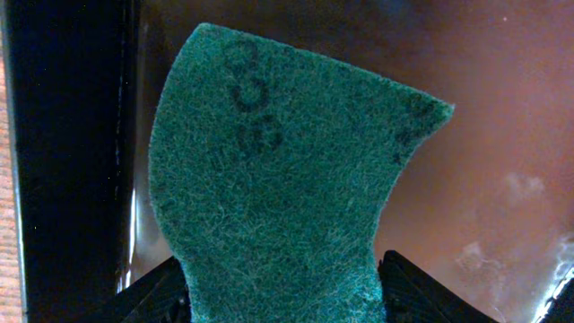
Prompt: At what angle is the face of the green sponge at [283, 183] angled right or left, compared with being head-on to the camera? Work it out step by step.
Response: Normal (right, down, forward): x=0.02, y=0.19, z=-0.98
Result: 1 degree right

